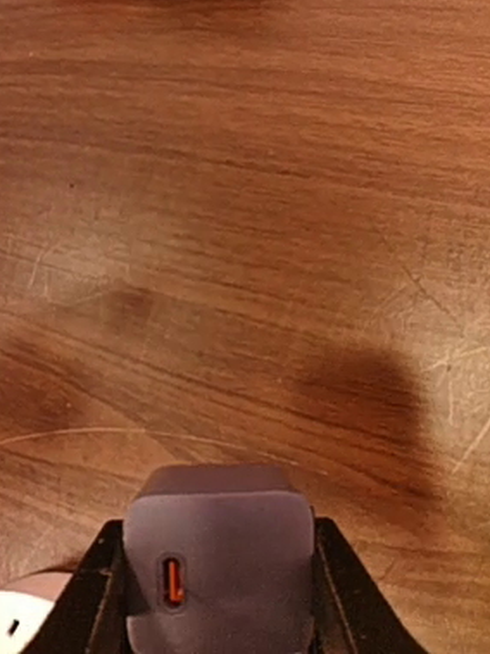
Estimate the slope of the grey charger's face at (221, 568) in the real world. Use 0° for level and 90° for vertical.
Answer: 18°
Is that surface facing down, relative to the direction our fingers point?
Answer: nope
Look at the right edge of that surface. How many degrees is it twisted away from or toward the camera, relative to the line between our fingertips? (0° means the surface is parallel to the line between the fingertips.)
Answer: 1° toward the camera
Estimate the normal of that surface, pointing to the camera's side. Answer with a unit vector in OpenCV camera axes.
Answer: x=0.04, y=-0.08, z=-1.00
